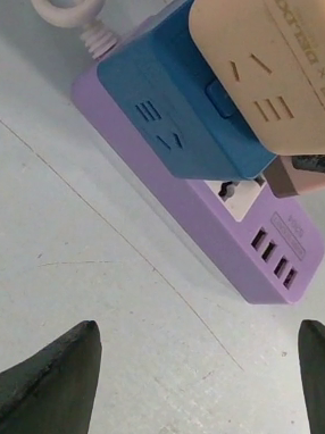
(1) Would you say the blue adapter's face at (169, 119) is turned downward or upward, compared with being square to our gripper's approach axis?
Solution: downward
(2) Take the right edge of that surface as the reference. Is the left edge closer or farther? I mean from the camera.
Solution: farther
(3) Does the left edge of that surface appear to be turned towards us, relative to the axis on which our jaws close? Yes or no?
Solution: no
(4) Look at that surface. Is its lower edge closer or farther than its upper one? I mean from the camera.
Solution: farther
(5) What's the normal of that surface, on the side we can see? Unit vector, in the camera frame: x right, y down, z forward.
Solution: (-0.69, 0.64, -0.34)
